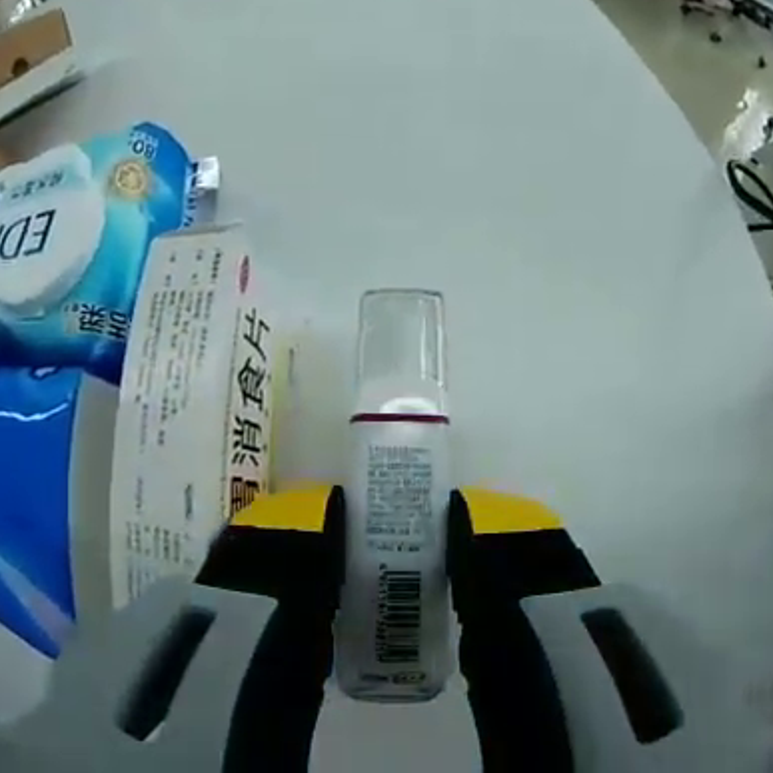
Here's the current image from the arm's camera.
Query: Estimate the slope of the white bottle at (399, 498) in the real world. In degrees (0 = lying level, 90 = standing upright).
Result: 6°.
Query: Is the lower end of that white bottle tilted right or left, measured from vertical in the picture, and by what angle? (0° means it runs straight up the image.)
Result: 1° left.
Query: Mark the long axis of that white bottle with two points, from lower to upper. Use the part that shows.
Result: (391, 702) and (401, 288)
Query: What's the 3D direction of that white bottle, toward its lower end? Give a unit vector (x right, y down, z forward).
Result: x=-0.02, y=0.95, z=-0.32
